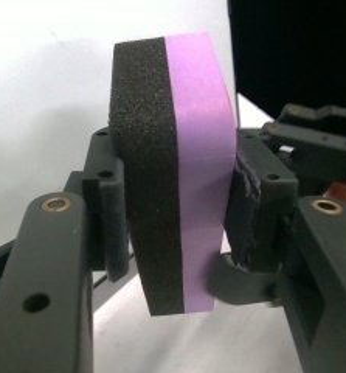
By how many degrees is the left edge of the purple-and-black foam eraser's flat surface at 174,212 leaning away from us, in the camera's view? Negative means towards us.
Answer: -7
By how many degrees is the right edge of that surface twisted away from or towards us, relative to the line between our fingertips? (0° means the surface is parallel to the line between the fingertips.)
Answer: Away from us by 3°.
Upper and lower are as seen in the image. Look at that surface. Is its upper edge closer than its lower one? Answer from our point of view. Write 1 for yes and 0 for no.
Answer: 1
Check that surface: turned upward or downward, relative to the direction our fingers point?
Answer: Downward.
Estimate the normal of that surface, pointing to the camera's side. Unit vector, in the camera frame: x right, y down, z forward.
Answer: x=0.10, y=0.56, z=-0.82
